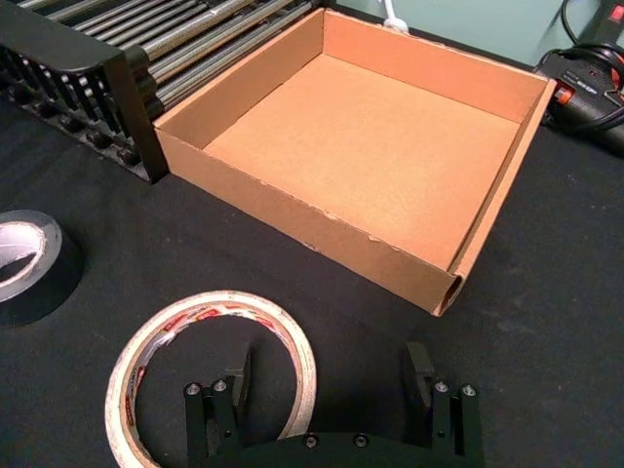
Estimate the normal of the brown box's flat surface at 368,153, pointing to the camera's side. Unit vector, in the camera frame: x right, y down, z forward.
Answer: [0.01, -0.60, -0.80]
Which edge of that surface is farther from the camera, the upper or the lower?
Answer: upper
